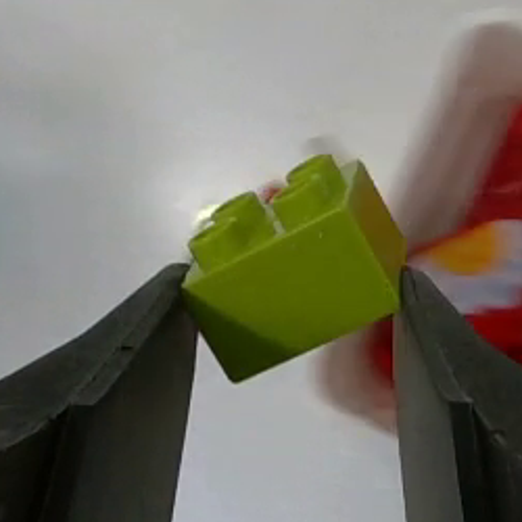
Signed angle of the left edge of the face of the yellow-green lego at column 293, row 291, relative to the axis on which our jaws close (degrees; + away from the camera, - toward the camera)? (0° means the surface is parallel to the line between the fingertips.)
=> 3
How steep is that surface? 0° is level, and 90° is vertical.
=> 24°
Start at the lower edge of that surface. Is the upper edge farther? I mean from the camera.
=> No
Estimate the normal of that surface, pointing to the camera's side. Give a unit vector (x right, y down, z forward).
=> (-0.14, 0.40, -0.91)
